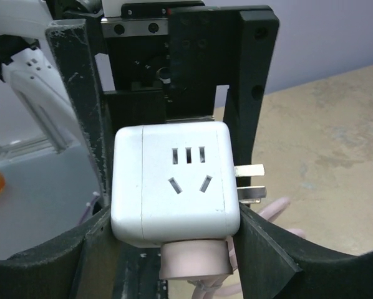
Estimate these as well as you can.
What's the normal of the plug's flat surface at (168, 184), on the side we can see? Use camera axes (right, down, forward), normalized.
(-0.01, -0.41, -0.91)
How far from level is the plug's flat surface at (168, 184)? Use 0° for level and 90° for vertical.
30 deg
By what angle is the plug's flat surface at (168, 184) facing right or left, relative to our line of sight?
4 deg left
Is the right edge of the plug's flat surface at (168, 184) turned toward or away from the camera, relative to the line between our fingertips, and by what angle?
2 deg toward the camera
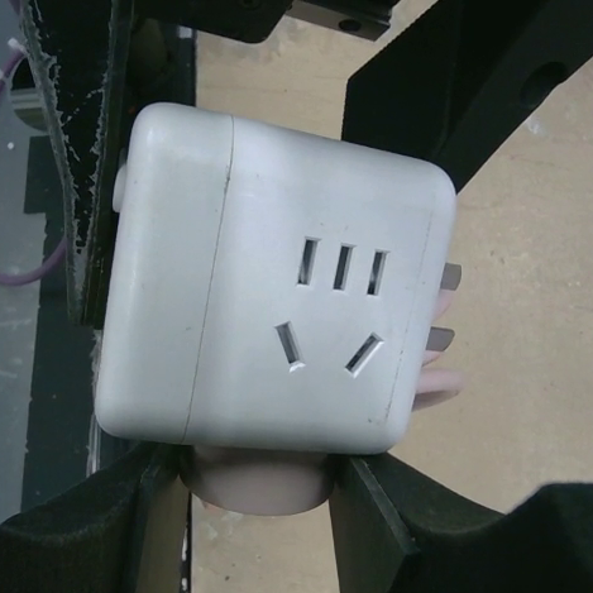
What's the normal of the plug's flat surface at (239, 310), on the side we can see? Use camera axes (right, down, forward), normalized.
(0.27, 0.16, -0.95)
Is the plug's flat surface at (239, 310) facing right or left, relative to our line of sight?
right
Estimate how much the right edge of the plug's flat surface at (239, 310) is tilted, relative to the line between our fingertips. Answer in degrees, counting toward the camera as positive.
-12
